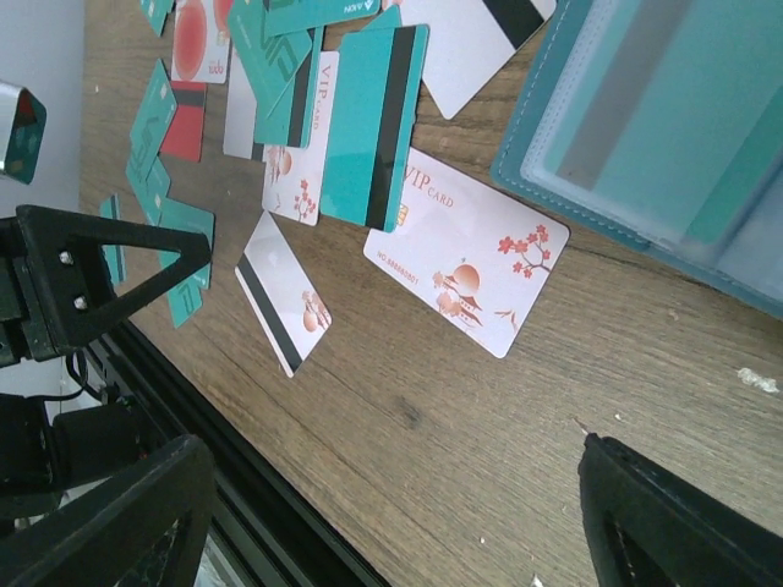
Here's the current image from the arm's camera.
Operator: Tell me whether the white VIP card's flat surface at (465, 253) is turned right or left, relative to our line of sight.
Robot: left
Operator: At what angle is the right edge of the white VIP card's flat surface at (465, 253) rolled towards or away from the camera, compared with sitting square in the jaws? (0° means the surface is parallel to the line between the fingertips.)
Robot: towards the camera by 43°
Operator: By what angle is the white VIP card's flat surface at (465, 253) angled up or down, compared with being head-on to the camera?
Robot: 0°
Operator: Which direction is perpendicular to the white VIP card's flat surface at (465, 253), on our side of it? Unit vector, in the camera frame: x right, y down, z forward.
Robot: [-0.69, 0.06, -0.72]
